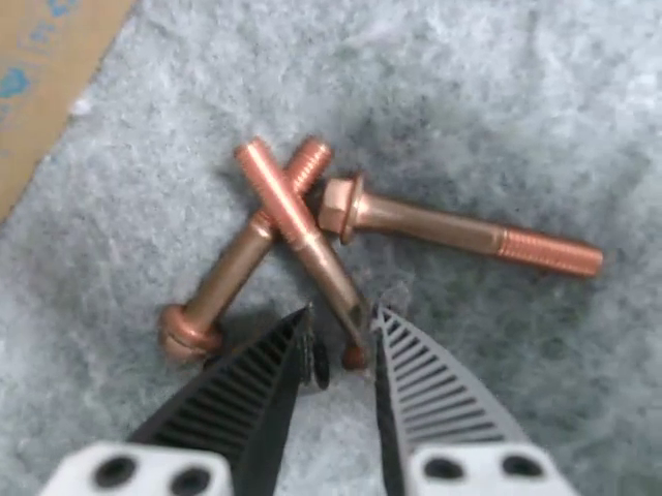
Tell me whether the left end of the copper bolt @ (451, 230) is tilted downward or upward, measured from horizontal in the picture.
upward
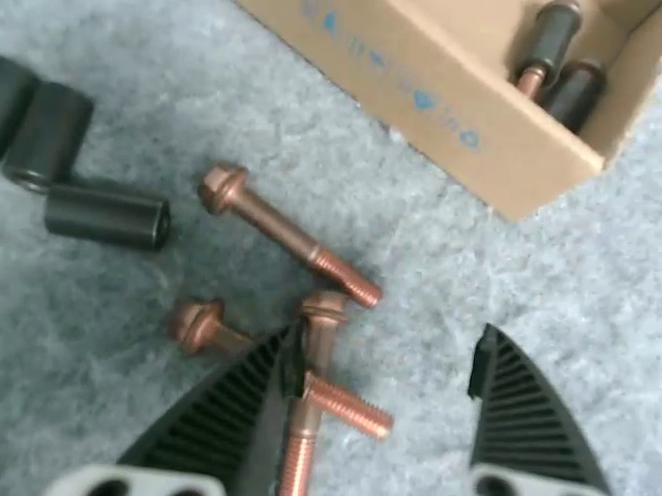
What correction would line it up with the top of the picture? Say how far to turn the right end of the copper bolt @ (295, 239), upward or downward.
turn it 36 degrees upward
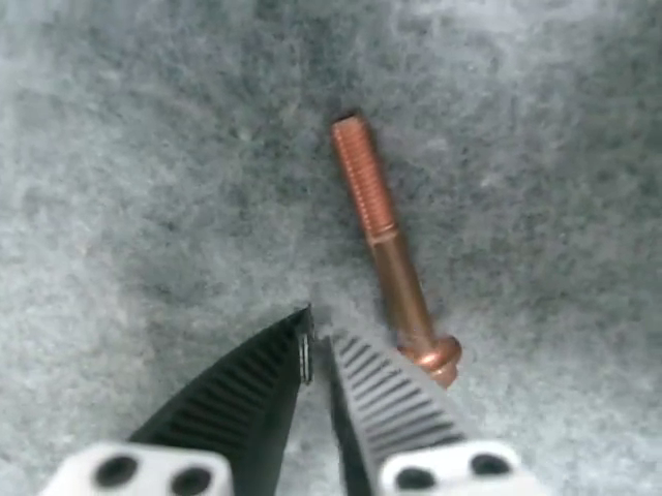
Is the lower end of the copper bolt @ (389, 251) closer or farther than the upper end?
farther
